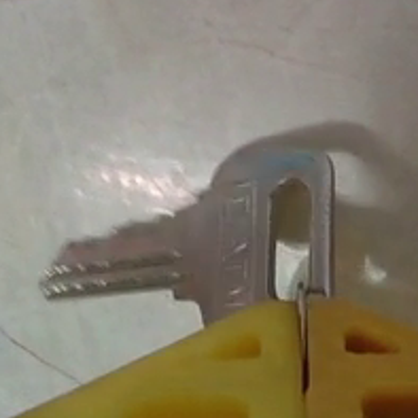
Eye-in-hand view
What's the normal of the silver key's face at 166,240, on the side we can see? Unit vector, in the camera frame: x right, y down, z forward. [-0.47, 0.37, -0.80]
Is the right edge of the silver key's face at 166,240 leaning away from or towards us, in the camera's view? towards us
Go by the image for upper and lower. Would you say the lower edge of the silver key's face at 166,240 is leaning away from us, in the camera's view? yes
